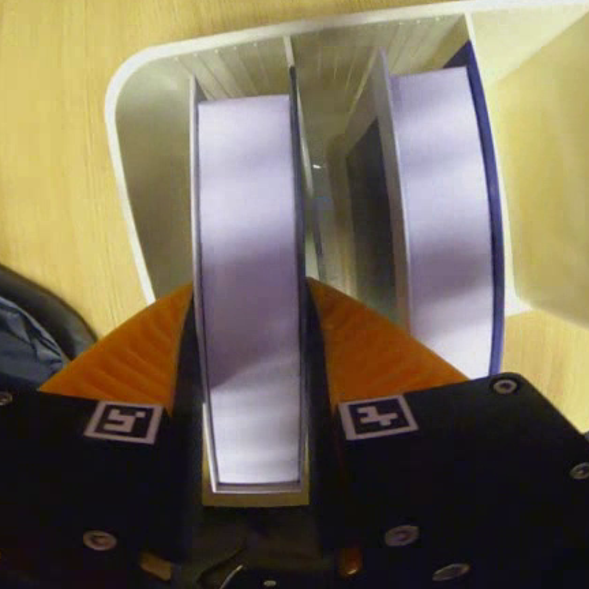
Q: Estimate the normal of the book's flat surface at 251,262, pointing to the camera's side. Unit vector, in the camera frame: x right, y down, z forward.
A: [0.03, 0.16, -0.99]
